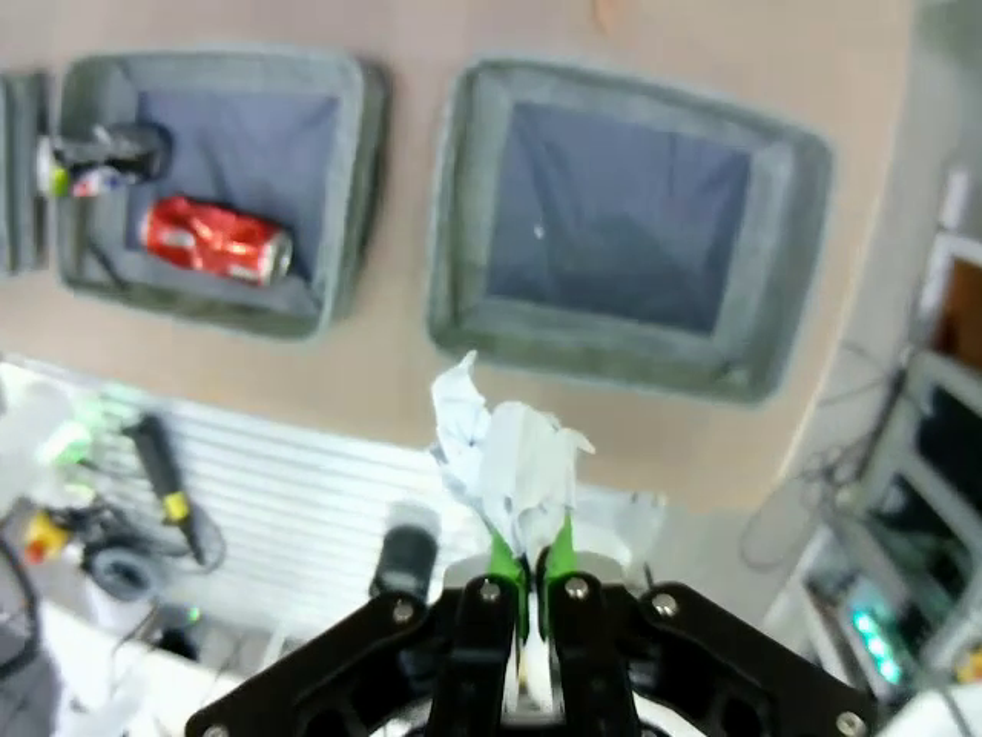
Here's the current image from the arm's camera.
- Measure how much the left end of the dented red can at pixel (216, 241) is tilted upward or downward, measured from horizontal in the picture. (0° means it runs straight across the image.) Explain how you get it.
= Ends: left (142, 221); right (289, 262)
Result: 16 deg upward
